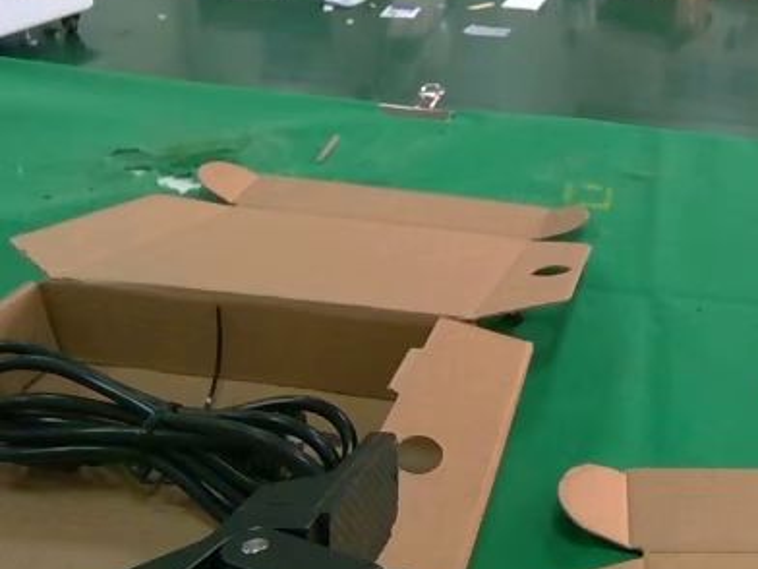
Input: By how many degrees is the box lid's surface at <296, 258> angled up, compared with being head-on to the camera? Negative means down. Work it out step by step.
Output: Normal (right, down, forward): (0.02, -0.94, -0.34)
Result: 72
